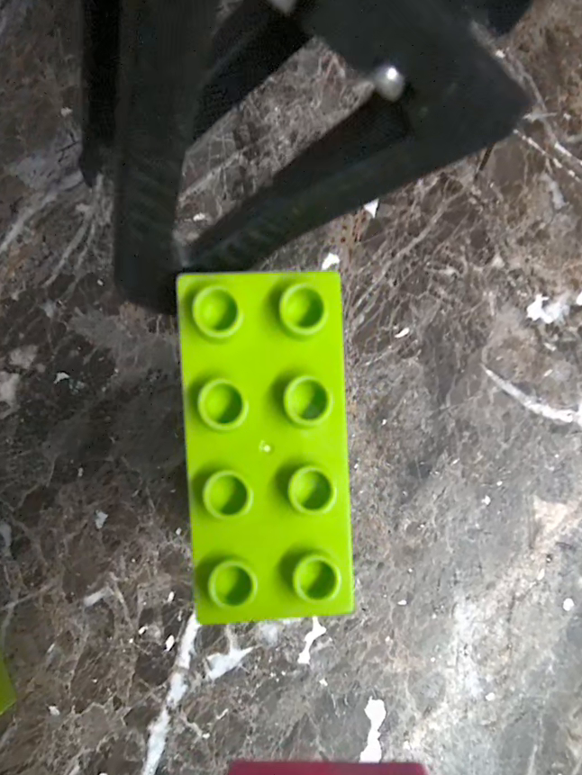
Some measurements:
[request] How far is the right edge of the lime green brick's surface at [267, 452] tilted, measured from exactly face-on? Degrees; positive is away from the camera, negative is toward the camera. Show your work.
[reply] Normal (right, down, forward): x=0.03, y=-0.14, z=-0.99
Result: 0
